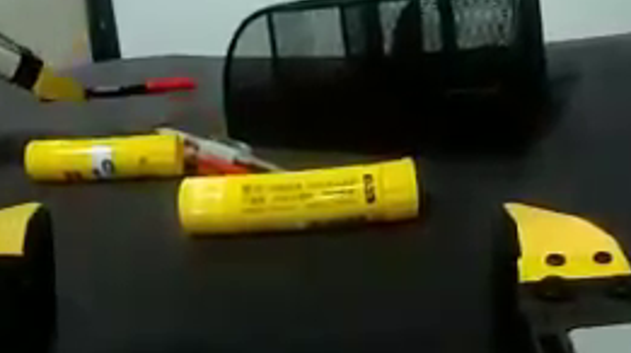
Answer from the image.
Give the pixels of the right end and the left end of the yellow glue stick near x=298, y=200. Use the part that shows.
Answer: x=417, y=187 and x=179, y=205
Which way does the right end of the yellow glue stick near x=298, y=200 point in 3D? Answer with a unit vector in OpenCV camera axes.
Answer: x=0.99, y=-0.09, z=-0.08
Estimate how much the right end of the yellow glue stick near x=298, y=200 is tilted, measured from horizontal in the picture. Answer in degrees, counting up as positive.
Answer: 4
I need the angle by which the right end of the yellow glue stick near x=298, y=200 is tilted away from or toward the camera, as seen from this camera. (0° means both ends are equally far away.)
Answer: toward the camera by 7 degrees
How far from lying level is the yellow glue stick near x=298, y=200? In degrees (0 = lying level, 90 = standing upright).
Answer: 0 degrees
